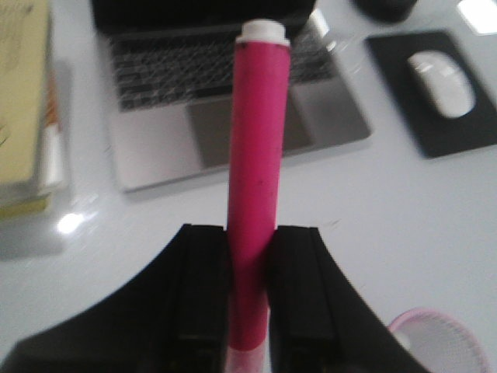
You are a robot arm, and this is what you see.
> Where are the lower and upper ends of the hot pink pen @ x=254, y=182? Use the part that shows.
x=244, y=350 and x=263, y=19
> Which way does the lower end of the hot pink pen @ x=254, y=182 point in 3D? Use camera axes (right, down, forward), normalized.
[-0.05, 0.94, 0.32]
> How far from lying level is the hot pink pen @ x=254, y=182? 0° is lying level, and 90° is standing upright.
46 degrees
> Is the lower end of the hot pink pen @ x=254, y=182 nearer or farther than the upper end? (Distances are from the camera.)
farther
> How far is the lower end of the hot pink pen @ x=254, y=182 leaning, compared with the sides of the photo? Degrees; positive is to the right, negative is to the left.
-3
